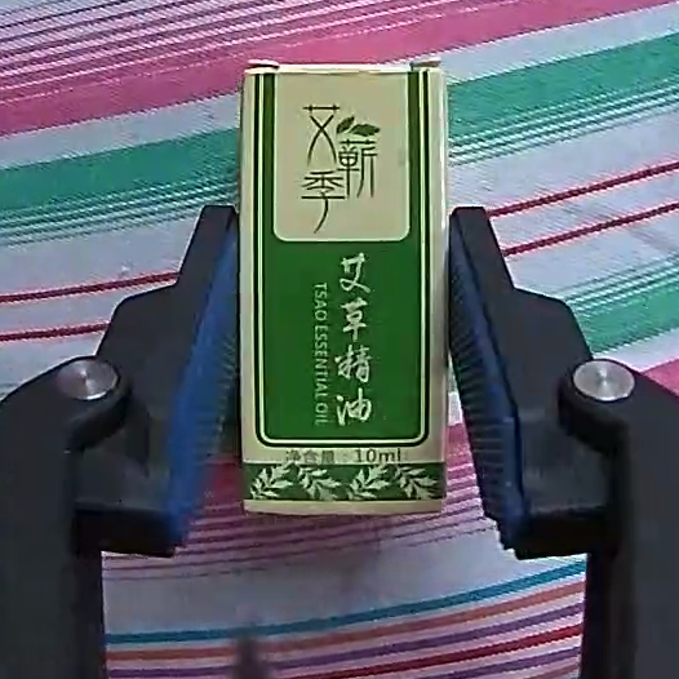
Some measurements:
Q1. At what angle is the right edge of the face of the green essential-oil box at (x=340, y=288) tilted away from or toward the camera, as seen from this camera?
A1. 1 degree away

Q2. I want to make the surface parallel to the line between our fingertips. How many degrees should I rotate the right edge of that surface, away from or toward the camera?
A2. turn it 1 degree toward the camera

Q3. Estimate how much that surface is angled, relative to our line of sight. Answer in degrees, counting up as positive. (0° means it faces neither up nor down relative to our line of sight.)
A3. -5

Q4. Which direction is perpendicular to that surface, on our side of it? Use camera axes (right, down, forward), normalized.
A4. (0.02, 0.15, -0.99)

